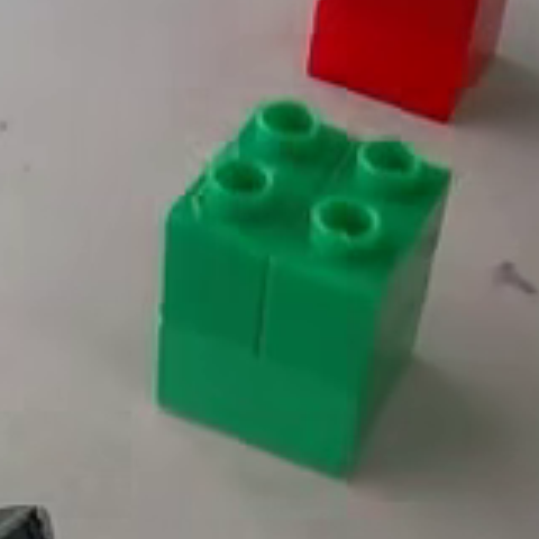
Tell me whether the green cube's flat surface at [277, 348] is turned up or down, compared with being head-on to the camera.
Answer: Down
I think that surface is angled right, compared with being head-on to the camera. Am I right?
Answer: No
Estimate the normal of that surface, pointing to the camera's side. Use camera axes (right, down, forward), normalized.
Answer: [-0.39, 0.53, -0.75]
